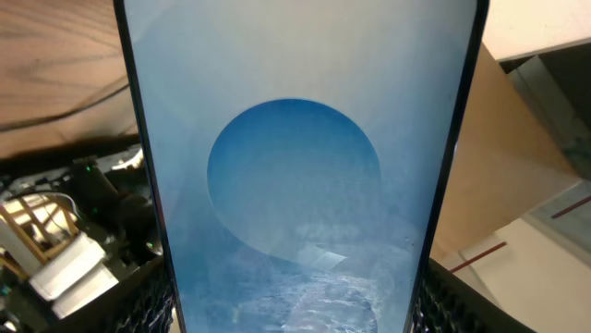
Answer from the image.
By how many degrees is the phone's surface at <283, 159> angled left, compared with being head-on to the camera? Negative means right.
3

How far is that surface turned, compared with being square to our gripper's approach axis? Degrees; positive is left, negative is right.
0

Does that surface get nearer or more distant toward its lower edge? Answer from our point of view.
more distant

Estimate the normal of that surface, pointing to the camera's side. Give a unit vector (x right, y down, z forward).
[-0.01, 0.35, -0.94]

